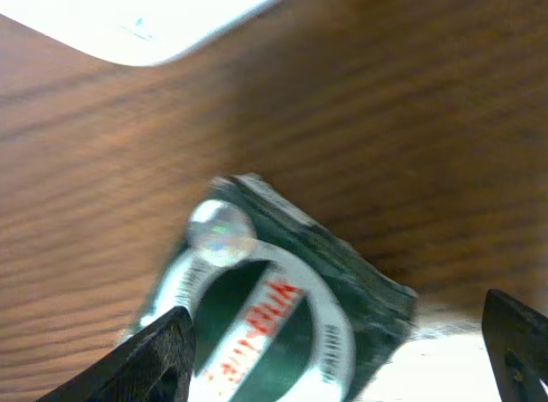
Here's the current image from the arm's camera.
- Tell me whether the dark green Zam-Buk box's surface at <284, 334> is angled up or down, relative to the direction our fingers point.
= up
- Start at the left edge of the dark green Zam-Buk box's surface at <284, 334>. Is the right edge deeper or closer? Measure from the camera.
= closer
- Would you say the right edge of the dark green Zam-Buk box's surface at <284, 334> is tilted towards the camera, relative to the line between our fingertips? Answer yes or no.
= yes
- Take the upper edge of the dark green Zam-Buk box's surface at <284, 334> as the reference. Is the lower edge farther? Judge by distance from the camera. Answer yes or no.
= yes
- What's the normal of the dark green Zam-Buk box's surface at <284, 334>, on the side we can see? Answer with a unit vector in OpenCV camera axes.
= [-0.40, 0.10, -0.91]
